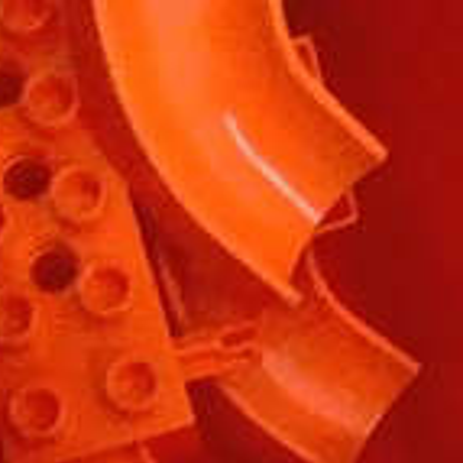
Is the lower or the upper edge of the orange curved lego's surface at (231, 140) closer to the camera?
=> lower
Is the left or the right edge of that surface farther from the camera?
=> right
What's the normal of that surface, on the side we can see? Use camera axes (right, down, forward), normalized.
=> x=0.40, y=-0.12, z=-0.91
